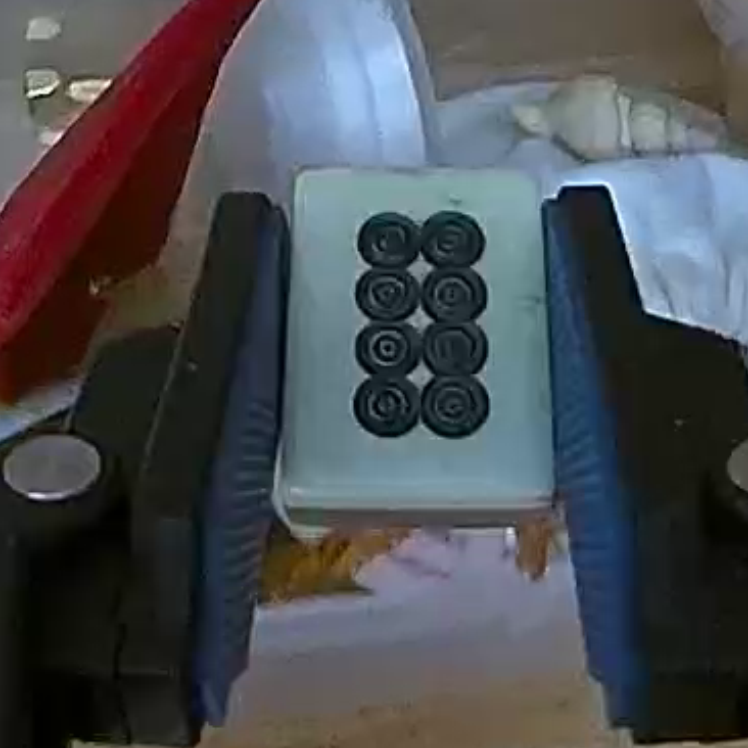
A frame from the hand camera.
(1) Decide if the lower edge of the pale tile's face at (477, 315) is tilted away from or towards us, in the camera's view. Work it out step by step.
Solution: Normal (right, down, forward): [0.03, -0.28, -0.96]
Result: Towards
